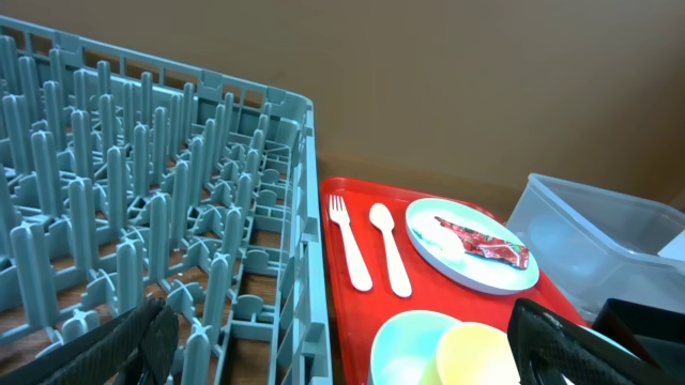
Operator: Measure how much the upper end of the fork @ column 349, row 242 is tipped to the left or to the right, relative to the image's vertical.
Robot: 18° left.
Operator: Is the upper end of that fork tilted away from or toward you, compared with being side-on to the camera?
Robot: Away.
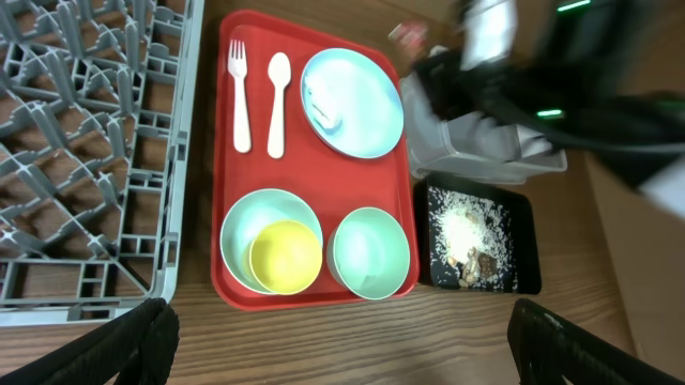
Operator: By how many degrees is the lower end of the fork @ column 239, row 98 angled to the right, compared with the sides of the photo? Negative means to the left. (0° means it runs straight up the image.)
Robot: 3
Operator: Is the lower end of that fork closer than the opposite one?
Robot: Yes.
